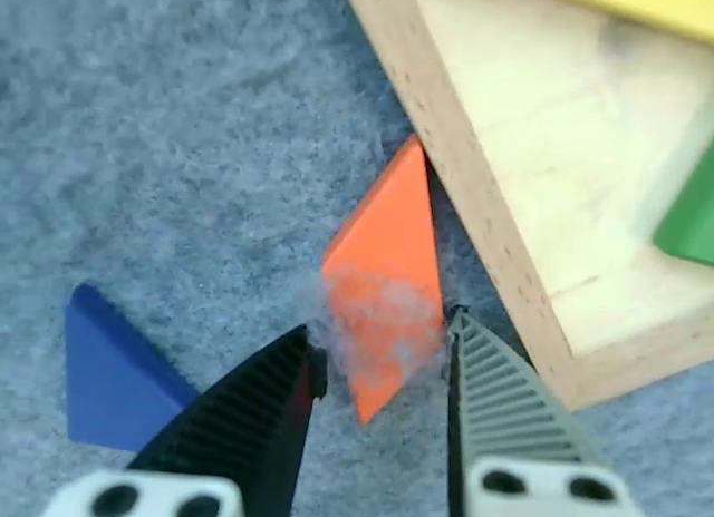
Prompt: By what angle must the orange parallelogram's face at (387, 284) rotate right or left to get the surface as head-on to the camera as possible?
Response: Turn it 4° left.

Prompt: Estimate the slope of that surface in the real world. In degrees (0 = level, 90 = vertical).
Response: 2°.

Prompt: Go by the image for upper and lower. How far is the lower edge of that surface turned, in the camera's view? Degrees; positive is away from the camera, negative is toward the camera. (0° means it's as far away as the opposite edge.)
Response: 30

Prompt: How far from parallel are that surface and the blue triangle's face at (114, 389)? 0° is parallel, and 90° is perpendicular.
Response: 2°.

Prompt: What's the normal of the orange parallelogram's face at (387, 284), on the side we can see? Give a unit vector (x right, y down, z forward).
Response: [0.01, 0.46, -0.89]

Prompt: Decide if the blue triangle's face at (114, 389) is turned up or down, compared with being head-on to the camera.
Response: Down.

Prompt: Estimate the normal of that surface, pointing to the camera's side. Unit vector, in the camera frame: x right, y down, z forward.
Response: [0.03, 0.47, -0.88]

